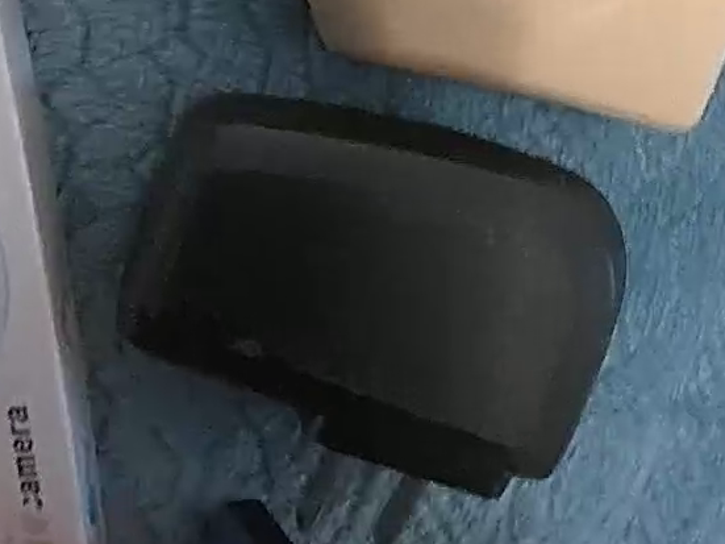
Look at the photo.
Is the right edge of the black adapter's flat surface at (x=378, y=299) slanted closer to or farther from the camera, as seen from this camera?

Farther.

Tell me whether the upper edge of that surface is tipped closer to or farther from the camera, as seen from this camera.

Closer.

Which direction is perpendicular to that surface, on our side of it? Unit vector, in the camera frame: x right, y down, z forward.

[0.23, 0.24, -0.94]

